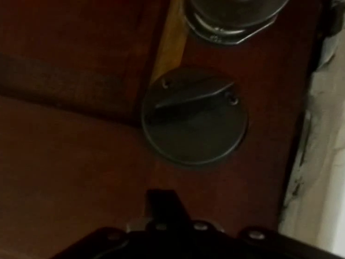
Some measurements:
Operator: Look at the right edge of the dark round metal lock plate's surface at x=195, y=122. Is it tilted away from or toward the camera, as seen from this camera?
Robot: Away from the camera.
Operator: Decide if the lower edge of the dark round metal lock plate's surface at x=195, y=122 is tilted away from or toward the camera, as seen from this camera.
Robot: Toward the camera.
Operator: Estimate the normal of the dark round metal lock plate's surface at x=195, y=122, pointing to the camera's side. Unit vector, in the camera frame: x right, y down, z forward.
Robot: x=0.11, y=-0.27, z=-0.96
